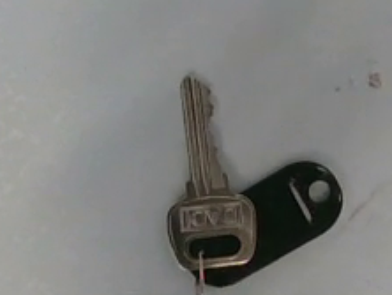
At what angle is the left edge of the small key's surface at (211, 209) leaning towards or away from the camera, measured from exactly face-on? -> 5° towards
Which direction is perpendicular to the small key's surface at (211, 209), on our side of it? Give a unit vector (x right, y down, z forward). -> (0.06, 0.01, -1.00)
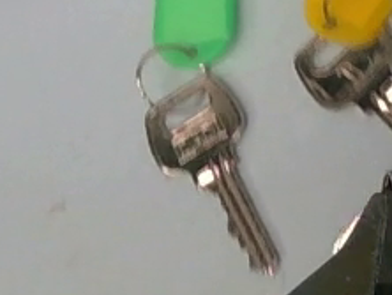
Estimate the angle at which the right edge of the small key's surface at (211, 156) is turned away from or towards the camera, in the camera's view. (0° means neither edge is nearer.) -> 27° towards
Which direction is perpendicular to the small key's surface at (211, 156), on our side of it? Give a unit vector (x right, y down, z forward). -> (-0.46, -0.16, -0.87)
